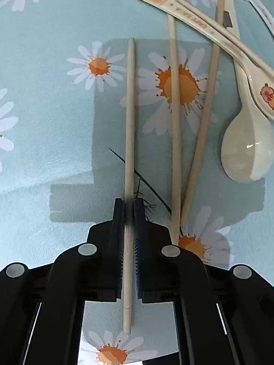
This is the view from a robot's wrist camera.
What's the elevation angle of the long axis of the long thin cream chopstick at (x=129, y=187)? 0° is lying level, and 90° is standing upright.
0 degrees
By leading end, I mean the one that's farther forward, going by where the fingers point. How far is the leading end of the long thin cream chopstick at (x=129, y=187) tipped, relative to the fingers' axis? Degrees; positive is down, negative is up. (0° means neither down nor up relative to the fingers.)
-68
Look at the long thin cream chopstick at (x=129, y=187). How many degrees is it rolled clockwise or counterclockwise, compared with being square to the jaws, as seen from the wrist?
0 degrees
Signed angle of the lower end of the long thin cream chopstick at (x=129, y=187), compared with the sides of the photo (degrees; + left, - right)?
1
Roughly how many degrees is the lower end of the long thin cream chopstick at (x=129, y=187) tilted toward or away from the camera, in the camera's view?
away from the camera by 4 degrees
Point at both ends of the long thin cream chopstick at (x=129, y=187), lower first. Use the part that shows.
(x=127, y=334) and (x=131, y=38)
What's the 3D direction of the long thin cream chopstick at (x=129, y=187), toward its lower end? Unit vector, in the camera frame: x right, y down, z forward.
x=-0.01, y=1.00, z=0.03
